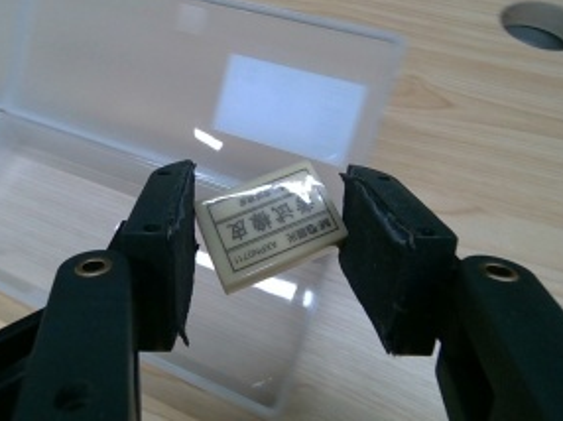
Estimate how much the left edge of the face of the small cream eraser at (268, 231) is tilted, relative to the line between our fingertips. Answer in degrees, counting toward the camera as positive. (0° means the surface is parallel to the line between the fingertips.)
3
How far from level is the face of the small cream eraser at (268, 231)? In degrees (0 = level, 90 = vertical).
12 degrees
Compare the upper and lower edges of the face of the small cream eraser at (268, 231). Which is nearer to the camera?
Lower
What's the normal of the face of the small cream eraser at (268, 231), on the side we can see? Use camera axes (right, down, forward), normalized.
(0.16, -0.37, -0.92)
